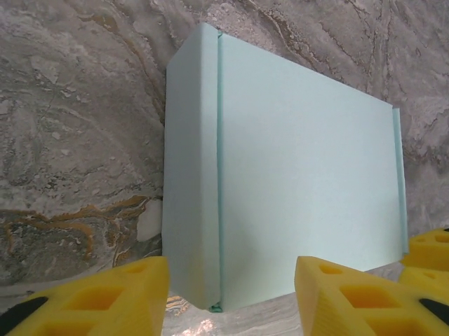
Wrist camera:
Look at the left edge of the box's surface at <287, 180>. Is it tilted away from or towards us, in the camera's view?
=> Towards
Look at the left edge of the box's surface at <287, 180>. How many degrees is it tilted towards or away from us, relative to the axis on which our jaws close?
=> 35 deg towards
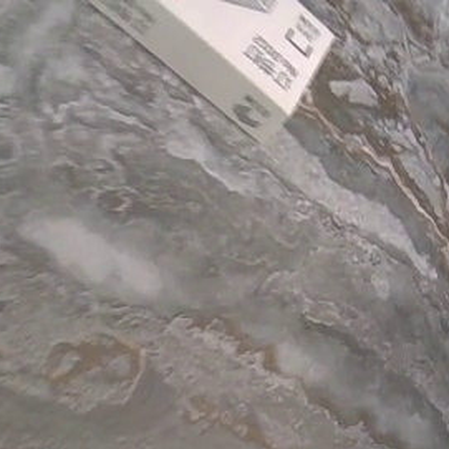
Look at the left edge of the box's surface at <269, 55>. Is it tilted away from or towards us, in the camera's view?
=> Towards
